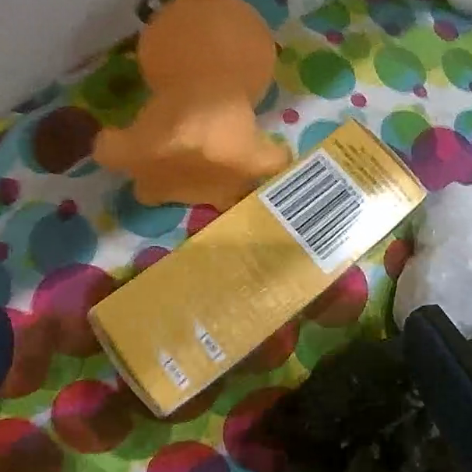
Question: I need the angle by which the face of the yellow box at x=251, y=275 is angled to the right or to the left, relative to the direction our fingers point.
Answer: 1° to the left

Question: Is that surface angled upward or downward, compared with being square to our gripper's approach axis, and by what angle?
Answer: 39° upward

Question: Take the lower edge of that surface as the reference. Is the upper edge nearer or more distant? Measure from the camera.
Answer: more distant

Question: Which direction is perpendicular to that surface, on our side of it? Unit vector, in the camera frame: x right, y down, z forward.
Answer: (0.06, -0.28, -0.96)

